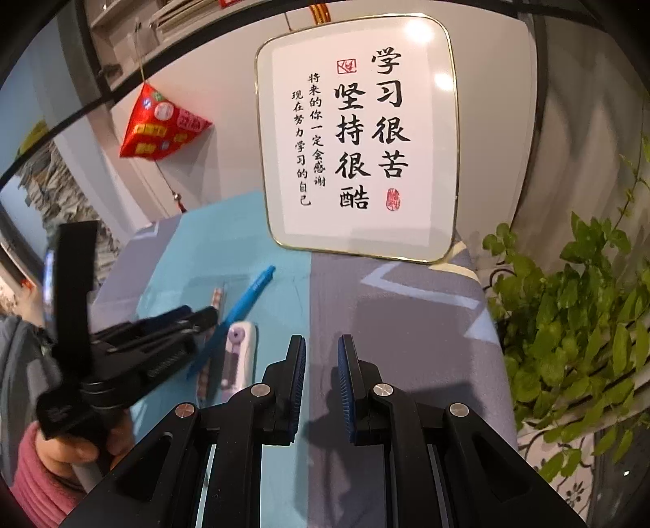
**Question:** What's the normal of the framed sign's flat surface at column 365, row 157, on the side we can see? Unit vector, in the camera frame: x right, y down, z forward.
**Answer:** [-0.38, 0.40, -0.83]

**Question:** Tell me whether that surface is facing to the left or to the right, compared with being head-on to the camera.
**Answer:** to the left

